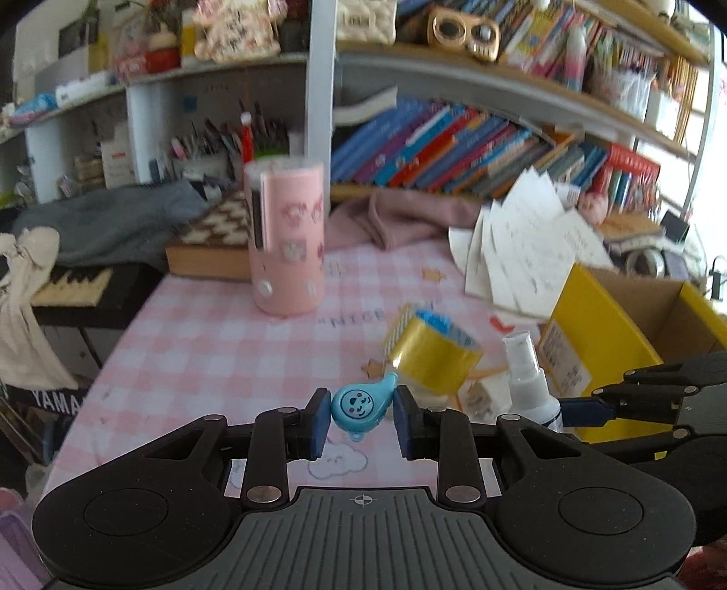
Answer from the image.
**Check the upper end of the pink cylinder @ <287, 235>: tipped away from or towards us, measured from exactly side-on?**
Towards us.

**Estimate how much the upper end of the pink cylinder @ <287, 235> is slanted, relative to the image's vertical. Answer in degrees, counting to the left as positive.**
1

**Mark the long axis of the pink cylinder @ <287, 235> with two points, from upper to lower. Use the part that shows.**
<287, 156> and <290, 315>

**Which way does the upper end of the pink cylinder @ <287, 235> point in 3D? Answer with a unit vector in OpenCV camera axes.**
(0.09, -0.82, -0.56)

